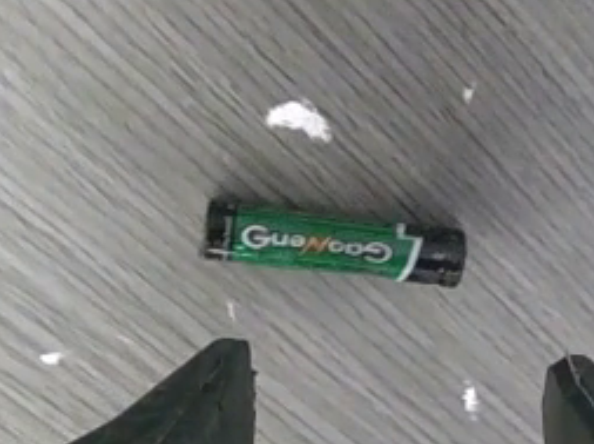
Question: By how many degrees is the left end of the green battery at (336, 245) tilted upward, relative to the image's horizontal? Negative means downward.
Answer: 6

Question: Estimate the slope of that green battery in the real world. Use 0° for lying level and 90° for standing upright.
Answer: 0°

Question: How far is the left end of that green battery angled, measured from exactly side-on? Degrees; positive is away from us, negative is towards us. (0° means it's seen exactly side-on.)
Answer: -6

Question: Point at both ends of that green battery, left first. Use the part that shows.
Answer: (205, 230) and (464, 259)

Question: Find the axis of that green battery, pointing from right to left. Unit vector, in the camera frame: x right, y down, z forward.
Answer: [-0.99, -0.11, -0.06]

